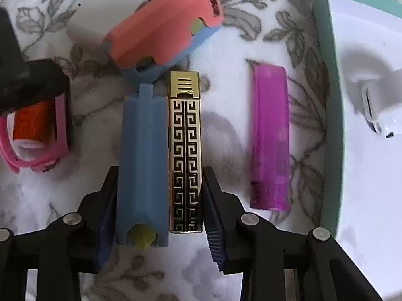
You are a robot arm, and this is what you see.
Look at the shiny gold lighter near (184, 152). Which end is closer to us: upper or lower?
Lower.
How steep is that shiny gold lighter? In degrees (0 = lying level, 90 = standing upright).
4 degrees.
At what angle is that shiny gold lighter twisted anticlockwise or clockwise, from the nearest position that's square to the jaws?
Anticlockwise by 1 degree.
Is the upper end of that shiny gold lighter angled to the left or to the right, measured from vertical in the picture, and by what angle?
Left by 2 degrees.
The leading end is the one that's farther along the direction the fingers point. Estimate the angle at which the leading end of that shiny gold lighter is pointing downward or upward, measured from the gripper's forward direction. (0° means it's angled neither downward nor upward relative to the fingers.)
Up by 52 degrees.
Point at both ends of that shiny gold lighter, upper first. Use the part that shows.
(180, 70) and (187, 233)
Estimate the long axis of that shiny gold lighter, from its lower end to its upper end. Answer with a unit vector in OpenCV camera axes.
[-0.06, -0.97, 0.22]
